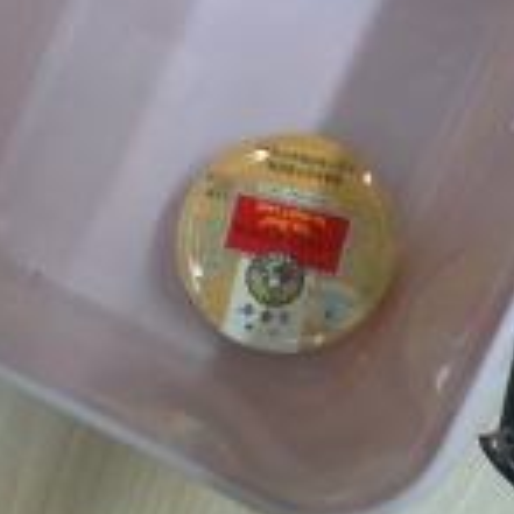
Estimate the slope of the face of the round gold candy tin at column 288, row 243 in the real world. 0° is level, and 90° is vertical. 2 degrees
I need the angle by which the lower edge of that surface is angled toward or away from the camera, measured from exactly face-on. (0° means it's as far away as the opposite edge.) toward the camera by 3 degrees
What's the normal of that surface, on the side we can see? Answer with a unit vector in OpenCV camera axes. (-0.02, -0.04, -1.00)
